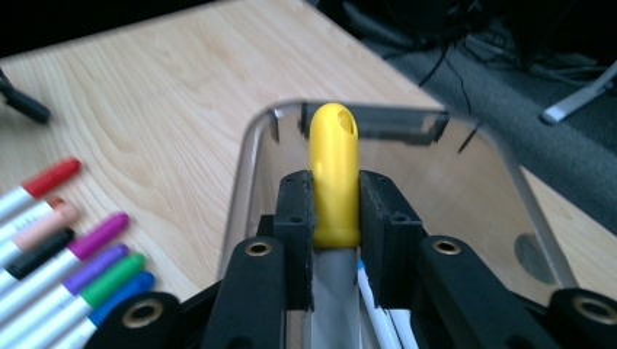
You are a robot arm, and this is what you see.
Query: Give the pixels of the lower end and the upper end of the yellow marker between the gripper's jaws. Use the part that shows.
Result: (338,247) and (336,103)
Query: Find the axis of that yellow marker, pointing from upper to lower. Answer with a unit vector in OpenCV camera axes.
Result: (-0.03, 0.93, -0.37)
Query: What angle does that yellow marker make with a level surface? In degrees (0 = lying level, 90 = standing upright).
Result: 13°
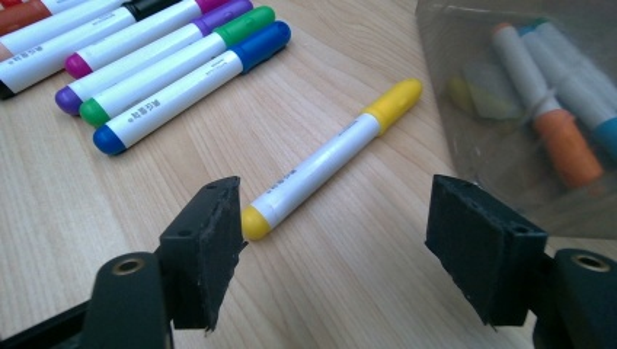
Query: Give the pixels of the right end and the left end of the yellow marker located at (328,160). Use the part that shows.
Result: (420,82) and (241,233)
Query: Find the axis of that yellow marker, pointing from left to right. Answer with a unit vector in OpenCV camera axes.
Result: (0.69, -0.58, 0.43)
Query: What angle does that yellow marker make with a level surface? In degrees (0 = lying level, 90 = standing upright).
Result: 1°
